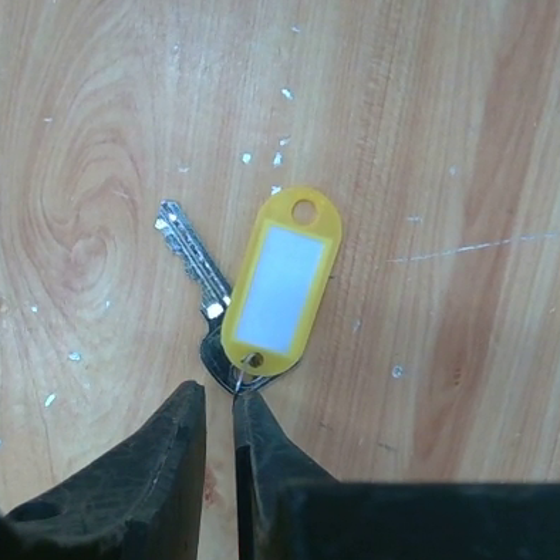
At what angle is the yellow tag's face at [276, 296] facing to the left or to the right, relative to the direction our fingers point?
Right by 2 degrees.

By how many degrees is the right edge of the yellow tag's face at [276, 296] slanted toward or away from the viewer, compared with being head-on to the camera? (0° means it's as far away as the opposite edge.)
Away by 4 degrees.

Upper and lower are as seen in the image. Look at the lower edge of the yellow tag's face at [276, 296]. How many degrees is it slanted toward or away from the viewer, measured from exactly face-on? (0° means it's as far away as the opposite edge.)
Away by 6 degrees.

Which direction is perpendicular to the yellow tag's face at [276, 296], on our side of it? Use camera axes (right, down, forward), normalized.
[0.07, 0.08, -0.99]

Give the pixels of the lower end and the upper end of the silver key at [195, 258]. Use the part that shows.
[229, 312] and [160, 203]

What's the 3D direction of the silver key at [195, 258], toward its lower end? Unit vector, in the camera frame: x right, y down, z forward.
[0.52, 0.85, 0.11]

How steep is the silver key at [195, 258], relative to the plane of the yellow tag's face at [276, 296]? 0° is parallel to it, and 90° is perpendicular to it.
0 degrees.

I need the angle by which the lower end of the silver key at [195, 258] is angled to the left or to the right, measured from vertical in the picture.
Right by 32 degrees.

